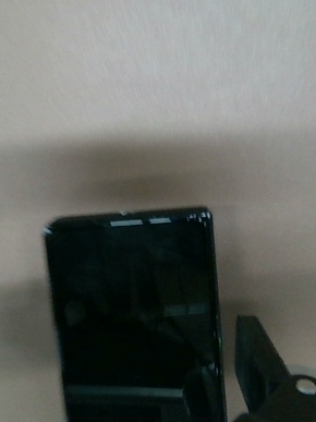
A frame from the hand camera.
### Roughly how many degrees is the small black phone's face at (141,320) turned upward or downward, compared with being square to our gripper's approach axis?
Downward by 2 degrees

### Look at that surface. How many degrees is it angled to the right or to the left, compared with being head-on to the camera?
To the left by 6 degrees

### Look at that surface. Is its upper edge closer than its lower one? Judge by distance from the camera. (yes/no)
Yes

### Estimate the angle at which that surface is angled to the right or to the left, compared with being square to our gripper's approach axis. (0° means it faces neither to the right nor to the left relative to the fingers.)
To the left by 6 degrees

